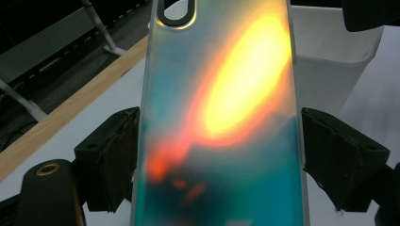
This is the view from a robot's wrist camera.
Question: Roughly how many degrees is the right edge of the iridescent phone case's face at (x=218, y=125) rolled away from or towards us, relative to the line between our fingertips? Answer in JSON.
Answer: {"direction": "none", "degrees": 0}

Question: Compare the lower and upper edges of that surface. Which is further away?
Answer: Upper.

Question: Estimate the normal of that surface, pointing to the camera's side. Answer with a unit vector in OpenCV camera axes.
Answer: (0.00, -0.23, -0.97)

